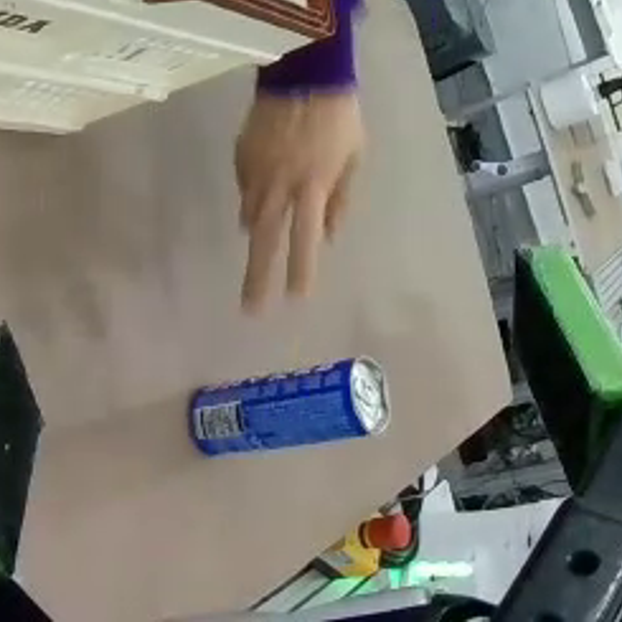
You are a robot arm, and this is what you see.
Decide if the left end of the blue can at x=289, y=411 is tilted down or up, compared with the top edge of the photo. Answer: Down.
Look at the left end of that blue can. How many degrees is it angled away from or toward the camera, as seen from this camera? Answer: 26° away.
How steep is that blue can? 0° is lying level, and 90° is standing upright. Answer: 85°.
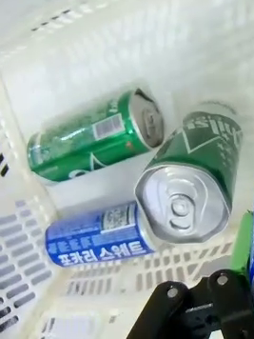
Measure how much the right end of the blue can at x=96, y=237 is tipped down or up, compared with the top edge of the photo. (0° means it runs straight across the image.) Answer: 12° up.
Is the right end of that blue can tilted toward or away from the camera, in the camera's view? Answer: Toward.
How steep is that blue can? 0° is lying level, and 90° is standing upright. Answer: 0°.
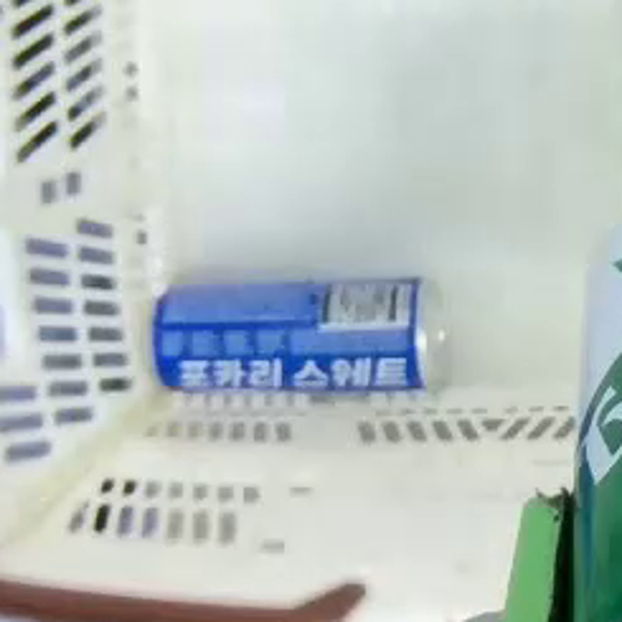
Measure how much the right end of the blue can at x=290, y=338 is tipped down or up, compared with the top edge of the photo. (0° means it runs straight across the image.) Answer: 2° up.
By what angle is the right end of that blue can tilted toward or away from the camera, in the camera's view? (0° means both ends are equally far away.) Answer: 19° toward.
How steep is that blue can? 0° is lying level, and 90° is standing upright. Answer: 1°.
